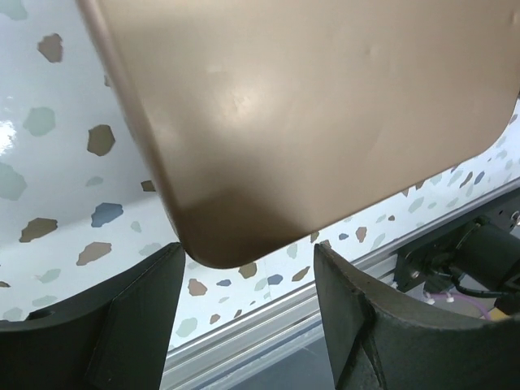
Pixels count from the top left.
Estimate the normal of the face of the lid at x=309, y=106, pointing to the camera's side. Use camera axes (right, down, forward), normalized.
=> [0.42, 0.46, -0.78]
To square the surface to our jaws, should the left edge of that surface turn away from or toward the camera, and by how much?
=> Turn it 25 degrees away from the camera
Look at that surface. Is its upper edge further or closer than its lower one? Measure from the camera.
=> Closer
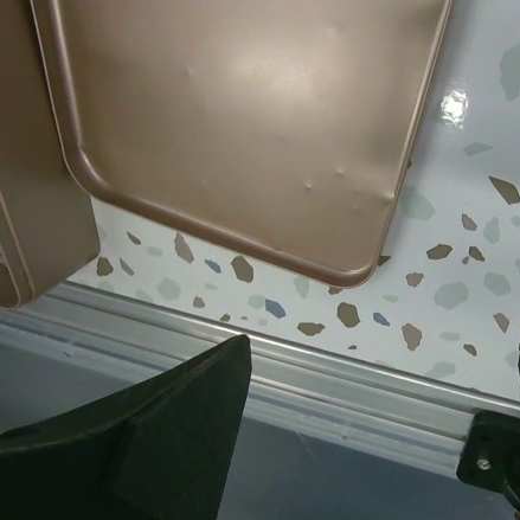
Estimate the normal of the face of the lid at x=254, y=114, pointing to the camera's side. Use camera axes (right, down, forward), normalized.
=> [-0.46, 0.51, -0.73]
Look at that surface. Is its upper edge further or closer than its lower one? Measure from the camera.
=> Closer
